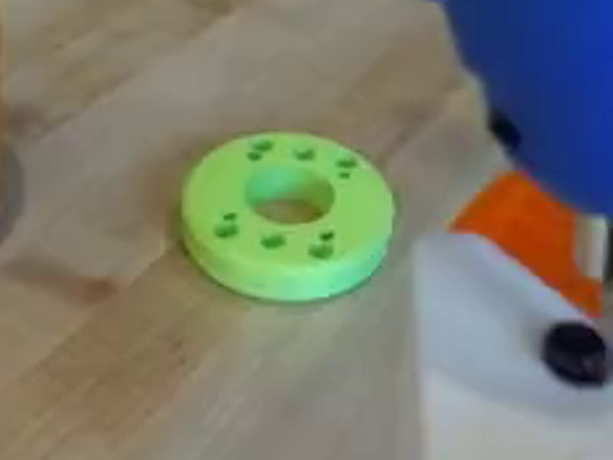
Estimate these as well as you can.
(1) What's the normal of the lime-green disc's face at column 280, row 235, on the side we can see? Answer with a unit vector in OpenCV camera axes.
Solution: (0.05, -0.73, -0.68)
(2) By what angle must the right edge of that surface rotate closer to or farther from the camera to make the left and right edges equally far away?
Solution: turn it closer to the camera by 3°
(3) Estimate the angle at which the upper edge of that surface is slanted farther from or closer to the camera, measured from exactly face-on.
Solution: farther by 47°
